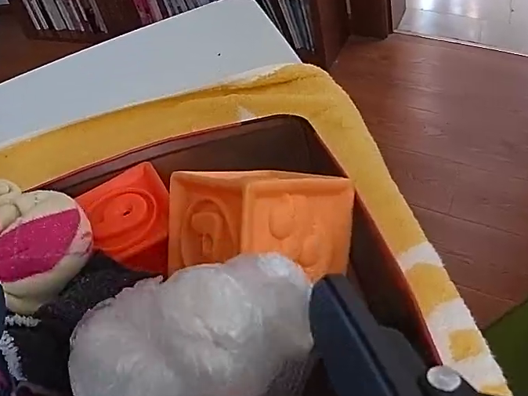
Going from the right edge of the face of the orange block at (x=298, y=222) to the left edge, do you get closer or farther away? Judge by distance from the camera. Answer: Closer
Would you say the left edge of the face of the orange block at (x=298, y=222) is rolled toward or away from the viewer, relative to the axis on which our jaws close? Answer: Toward
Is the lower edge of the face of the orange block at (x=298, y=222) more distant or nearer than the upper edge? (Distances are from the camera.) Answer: More distant
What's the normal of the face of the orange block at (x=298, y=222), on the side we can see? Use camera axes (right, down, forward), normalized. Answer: x=0.60, y=0.10, z=-0.80
